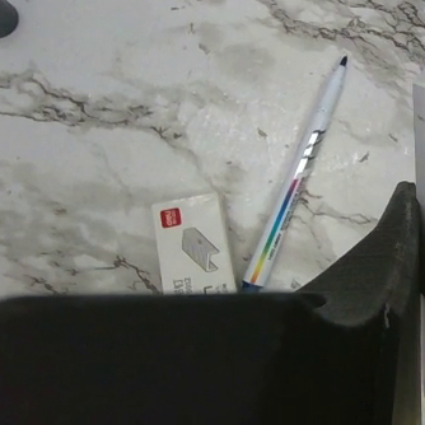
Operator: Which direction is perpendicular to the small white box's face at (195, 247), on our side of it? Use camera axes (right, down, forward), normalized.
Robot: x=-0.14, y=-0.03, z=-0.99
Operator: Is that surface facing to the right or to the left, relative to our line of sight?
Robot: Left
